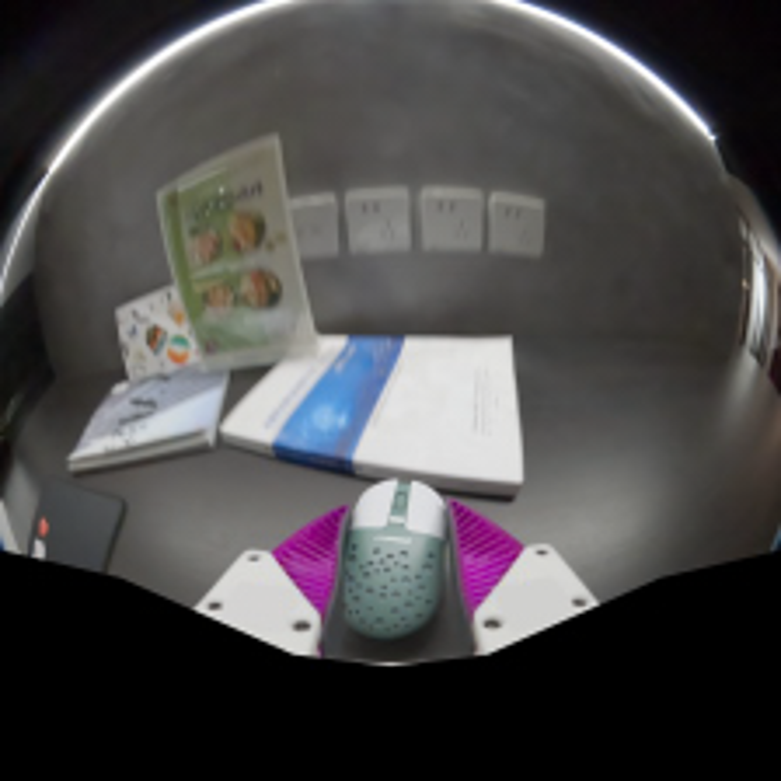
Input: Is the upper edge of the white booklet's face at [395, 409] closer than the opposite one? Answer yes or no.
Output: no
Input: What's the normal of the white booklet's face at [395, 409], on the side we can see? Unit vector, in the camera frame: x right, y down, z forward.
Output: [-0.06, -0.80, -0.60]
